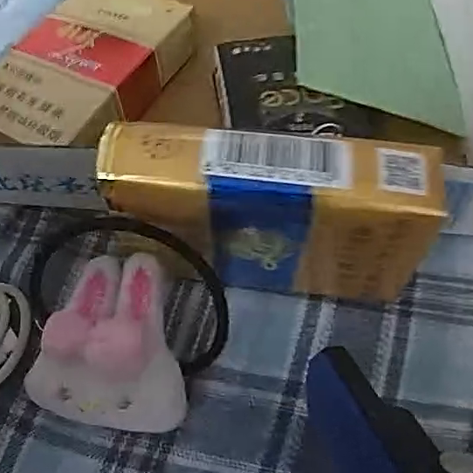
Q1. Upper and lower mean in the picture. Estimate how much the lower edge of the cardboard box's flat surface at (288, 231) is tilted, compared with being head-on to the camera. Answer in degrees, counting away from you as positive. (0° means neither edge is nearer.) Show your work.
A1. Normal (right, down, forward): [-0.12, 0.87, -0.48]
Result: 60

